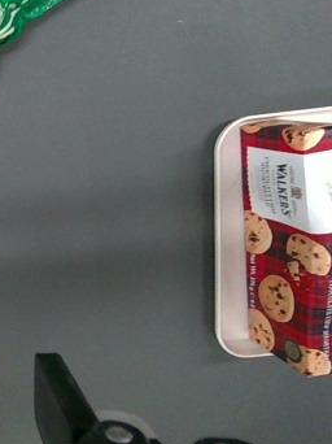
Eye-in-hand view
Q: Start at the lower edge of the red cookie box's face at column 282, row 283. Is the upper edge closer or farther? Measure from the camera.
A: closer
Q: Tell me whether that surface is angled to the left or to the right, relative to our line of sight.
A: to the left
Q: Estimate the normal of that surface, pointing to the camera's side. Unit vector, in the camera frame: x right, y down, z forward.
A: (-0.87, 0.17, -0.46)
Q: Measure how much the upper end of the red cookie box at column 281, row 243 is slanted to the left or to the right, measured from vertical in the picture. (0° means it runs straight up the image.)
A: 3° to the left
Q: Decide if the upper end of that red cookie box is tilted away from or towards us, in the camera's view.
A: towards us
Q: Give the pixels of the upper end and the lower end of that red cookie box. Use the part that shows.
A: column 276, row 120 and column 287, row 372
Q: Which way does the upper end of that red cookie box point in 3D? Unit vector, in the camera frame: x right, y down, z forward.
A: (-0.07, -0.95, -0.29)
